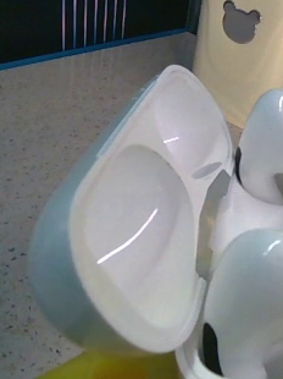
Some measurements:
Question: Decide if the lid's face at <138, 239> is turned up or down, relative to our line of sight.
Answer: Up.

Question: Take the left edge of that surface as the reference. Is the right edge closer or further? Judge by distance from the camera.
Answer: Further.

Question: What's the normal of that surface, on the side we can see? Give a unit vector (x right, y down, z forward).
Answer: x=0.69, y=-0.52, z=-0.51

